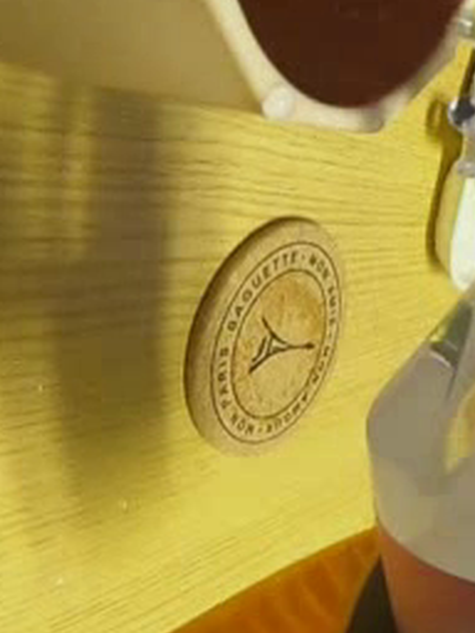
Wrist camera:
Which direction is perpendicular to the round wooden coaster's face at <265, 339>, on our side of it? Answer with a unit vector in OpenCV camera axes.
(0.75, 0.19, -0.63)
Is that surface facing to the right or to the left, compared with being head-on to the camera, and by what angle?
52 degrees right
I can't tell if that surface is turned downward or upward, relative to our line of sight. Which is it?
down
